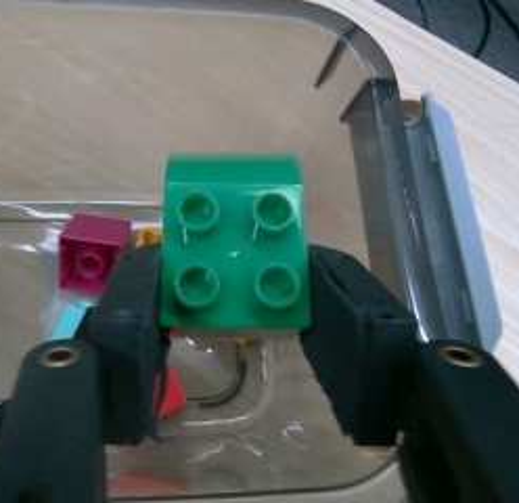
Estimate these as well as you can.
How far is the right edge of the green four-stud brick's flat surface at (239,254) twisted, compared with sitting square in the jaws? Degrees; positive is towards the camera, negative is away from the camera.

4

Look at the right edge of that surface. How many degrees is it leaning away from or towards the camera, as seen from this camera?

2 deg away from the camera

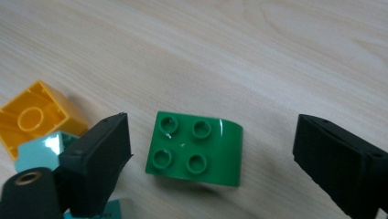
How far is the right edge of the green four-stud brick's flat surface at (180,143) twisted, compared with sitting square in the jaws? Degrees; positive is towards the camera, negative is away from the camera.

1

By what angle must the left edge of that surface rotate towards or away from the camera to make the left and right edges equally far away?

turn it 5 deg towards the camera

